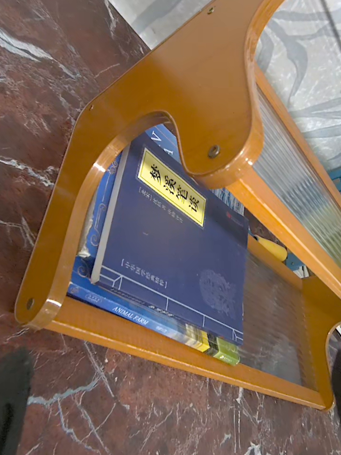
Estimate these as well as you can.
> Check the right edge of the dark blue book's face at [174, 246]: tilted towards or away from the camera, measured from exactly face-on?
Away
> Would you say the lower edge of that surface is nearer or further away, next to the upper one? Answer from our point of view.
Nearer
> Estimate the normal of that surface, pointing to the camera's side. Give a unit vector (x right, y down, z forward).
(0.74, -0.21, -0.63)
